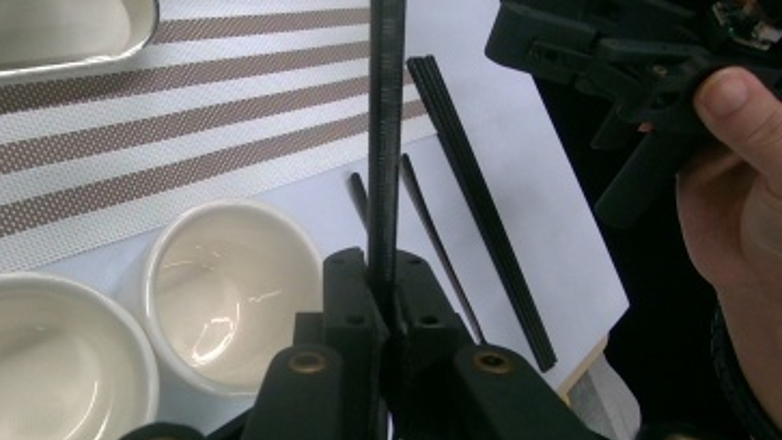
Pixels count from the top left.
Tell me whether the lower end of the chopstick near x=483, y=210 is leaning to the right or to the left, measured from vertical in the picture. Right.
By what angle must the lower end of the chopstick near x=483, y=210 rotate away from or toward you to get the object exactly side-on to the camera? Turn it toward me by 6 deg.
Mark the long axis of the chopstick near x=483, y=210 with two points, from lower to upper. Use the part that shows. x=550, y=369 and x=418, y=55
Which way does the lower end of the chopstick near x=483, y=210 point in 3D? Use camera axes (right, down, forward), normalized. [0.40, 0.92, 0.03]
